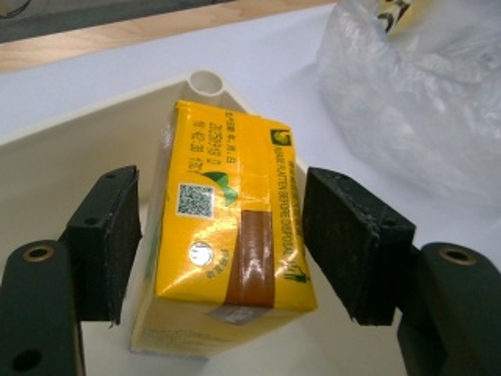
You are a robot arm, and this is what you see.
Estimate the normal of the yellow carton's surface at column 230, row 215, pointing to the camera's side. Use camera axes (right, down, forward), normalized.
(0.31, -0.50, -0.81)
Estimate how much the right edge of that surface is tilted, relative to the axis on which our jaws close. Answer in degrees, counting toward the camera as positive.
-9
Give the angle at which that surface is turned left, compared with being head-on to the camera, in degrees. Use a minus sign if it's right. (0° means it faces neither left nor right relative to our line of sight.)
-17
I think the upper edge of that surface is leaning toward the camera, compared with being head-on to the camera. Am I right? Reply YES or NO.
NO
